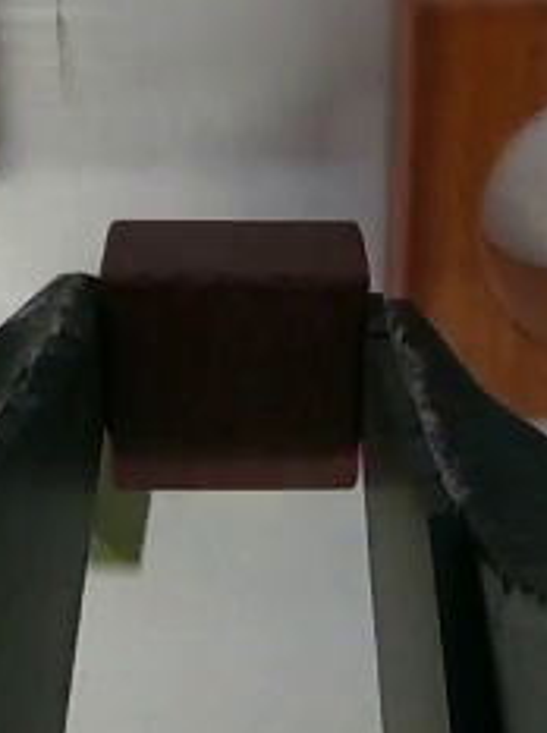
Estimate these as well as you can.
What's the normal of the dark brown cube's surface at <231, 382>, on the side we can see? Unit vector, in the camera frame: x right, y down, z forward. x=-0.03, y=0.49, z=-0.87
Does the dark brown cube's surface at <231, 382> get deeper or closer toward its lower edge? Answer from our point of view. Deeper
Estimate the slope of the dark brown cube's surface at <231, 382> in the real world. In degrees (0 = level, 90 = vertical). 2°
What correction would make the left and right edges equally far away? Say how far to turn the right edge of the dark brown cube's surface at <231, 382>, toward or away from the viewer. Turn it away from the viewer by 4°
